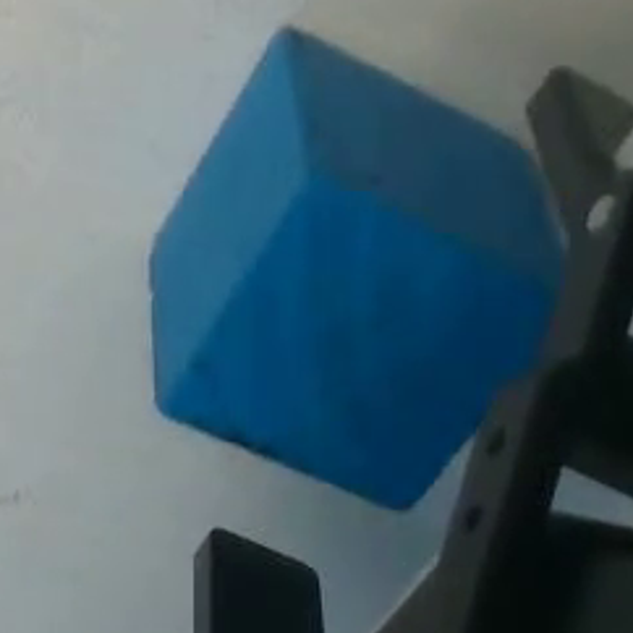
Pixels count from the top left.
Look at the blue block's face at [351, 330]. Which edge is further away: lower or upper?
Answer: Lower.
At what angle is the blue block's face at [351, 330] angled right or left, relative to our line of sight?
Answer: Right by 6 deg.
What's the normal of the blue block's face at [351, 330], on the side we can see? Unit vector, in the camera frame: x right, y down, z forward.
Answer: (0.07, 0.55, -0.83)
